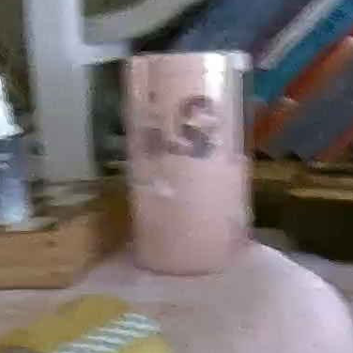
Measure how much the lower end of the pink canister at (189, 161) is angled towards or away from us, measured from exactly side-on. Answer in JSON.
{"direction": "away", "degrees": 10}
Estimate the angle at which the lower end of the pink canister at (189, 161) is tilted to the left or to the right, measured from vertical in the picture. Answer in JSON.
{"direction": "right", "degrees": 2}
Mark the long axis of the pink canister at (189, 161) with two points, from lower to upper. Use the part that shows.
(193, 274) and (187, 50)
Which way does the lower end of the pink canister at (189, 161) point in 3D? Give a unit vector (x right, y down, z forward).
[0.06, 0.98, 0.19]
